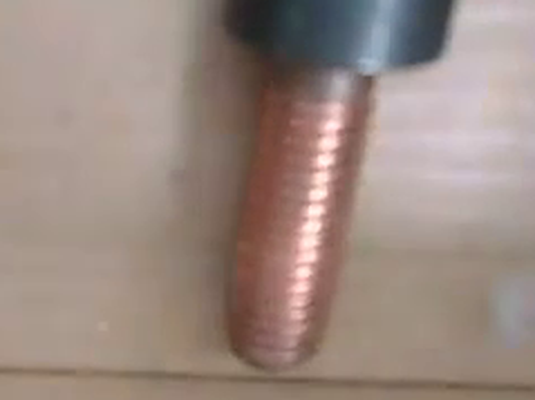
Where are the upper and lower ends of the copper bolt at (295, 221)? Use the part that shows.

(321, 67) and (269, 370)

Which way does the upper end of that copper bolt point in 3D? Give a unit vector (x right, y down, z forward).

[0.13, -0.92, -0.38]

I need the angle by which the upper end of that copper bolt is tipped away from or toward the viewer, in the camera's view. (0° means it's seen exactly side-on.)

24° toward

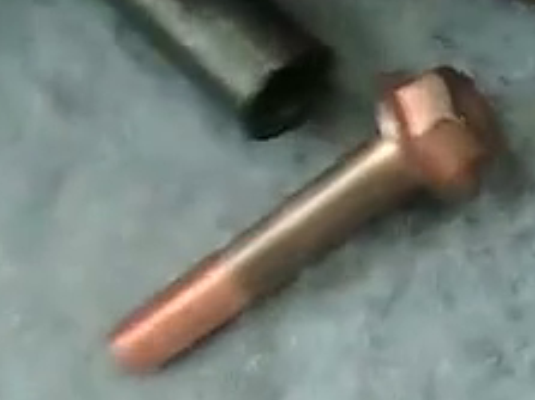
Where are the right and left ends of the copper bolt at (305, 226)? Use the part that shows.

(481, 96) and (119, 363)

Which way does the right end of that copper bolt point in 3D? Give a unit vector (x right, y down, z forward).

[0.65, -0.53, -0.55]

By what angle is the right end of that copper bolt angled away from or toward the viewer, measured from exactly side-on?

34° toward

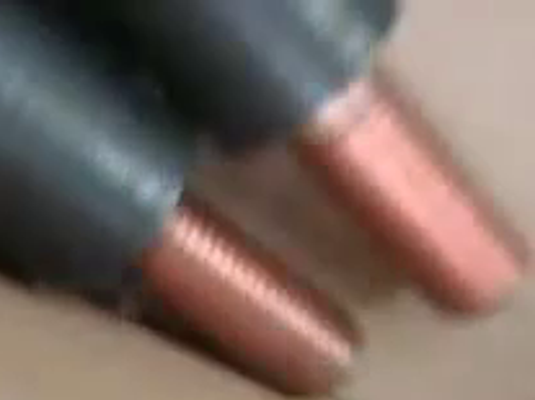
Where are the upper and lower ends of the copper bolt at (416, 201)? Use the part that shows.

(334, 98) and (498, 306)

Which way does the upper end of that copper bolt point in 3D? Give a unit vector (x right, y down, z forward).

[-0.57, -0.67, -0.48]

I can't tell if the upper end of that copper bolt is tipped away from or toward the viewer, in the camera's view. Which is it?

toward

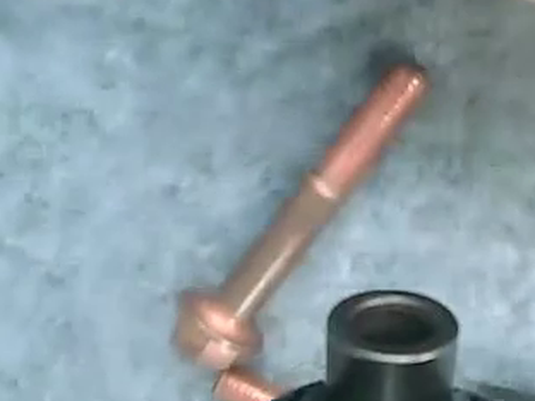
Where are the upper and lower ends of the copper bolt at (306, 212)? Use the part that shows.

(417, 67) and (192, 360)

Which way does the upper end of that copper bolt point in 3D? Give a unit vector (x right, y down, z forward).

[0.58, -0.78, -0.26]

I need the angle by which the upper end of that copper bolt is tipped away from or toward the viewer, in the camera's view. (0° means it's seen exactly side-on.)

15° toward

